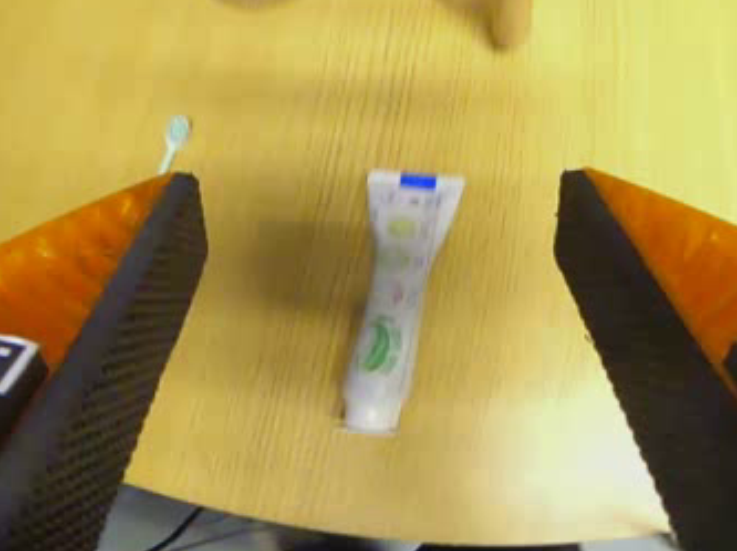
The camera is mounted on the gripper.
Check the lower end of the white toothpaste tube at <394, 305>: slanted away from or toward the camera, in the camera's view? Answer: toward the camera
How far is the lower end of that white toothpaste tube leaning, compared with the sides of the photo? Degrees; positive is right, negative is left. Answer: -11
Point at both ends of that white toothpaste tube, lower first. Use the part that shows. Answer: <365, 435> and <418, 171>
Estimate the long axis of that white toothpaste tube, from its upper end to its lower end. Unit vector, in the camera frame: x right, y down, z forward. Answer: x=-0.17, y=0.96, z=-0.21
